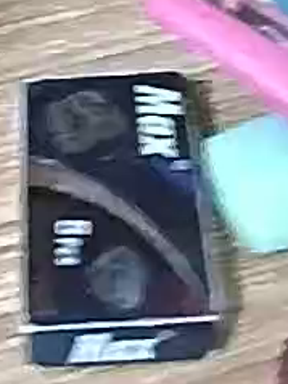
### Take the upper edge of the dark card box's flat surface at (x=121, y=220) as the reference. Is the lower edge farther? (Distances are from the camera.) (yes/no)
No.

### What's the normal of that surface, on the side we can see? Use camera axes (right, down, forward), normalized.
[0.00, -0.62, -0.78]

